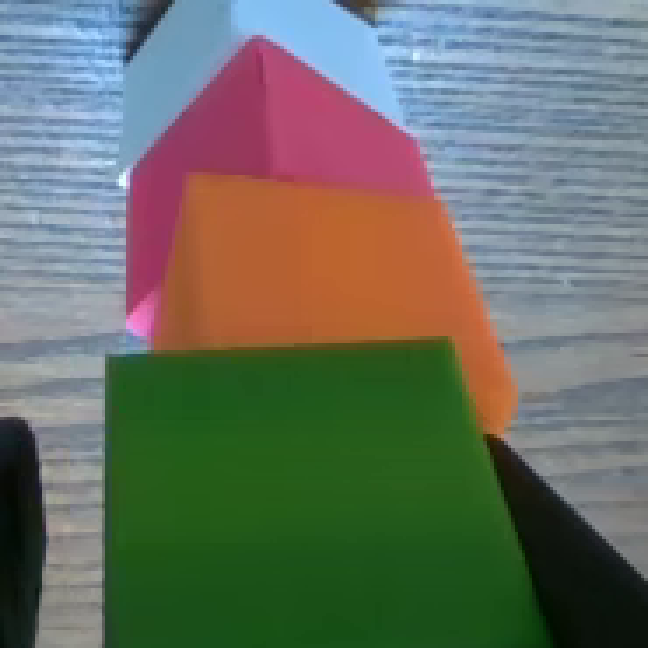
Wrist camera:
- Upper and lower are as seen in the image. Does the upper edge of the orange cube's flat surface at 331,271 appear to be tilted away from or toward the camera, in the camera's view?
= away from the camera
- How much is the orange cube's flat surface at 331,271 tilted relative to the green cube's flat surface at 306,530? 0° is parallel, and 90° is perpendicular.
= 14 deg
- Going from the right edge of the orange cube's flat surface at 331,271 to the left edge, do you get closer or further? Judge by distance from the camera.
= closer
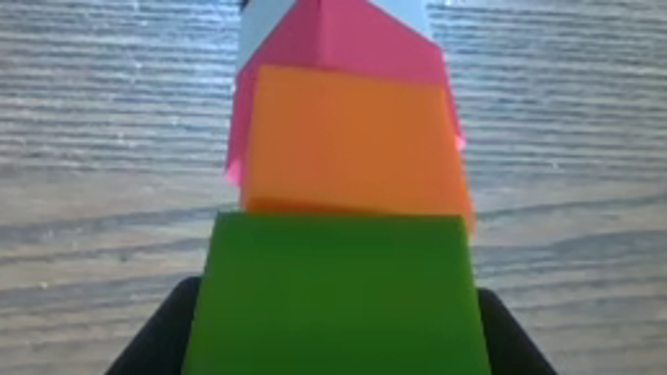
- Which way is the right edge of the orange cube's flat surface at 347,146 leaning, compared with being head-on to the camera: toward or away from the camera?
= away from the camera
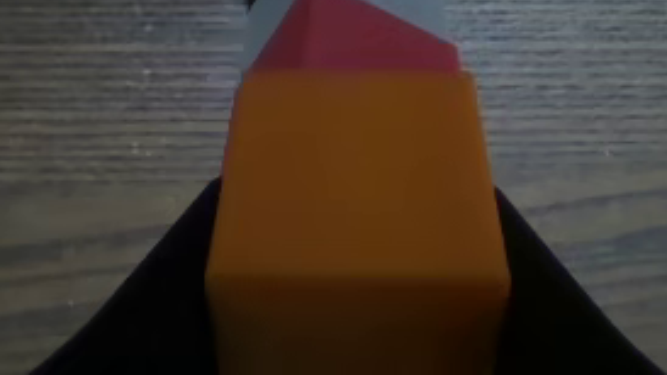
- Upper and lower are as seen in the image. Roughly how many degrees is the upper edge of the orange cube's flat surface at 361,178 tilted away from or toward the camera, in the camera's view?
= 32 deg away from the camera
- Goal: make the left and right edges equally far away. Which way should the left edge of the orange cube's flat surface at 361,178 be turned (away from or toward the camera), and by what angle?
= turn it 5 deg away from the camera
